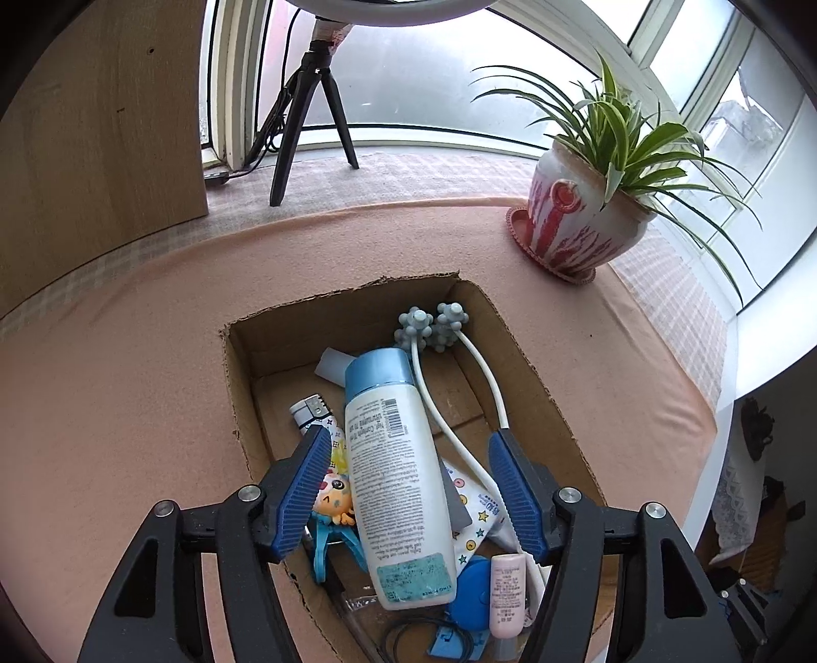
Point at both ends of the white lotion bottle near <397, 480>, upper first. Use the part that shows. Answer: <378, 349> and <420, 608>
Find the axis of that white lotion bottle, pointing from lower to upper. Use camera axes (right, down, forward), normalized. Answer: (-0.16, -0.77, 0.61)
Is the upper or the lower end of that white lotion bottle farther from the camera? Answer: The upper end
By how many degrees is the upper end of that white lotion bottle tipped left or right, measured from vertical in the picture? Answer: 9° left
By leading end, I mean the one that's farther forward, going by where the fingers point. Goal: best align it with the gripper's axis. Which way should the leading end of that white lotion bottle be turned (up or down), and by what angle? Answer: Turn it 39° down
